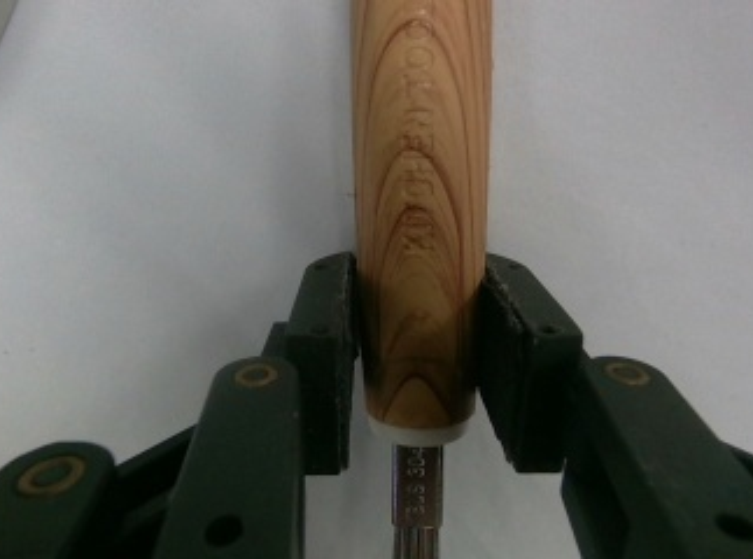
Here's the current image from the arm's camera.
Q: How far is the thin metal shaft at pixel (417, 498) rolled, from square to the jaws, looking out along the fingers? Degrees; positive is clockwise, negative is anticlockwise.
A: 0
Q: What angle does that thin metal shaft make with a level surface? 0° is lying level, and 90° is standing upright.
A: 3 degrees.
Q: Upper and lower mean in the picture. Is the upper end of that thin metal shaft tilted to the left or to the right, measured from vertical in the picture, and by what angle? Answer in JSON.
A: {"direction": "right", "degrees": 2}
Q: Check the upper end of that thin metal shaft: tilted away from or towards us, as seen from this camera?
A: Towards.
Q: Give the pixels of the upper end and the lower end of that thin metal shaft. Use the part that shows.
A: (419, 443) and (416, 558)
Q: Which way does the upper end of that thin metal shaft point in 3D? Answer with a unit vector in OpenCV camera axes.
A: [0.00, -0.95, -0.31]
